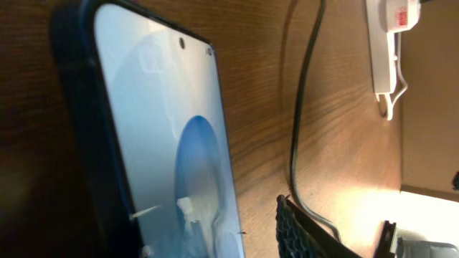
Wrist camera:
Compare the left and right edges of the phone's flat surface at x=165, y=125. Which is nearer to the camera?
Left.
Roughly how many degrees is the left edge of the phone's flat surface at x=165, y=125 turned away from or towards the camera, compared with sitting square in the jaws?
62 deg towards.
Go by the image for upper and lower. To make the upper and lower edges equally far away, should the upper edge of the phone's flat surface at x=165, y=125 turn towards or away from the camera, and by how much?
Turn it 4 deg towards the camera.
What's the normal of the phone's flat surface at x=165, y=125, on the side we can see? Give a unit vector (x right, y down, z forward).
[0.88, -0.04, -0.47]
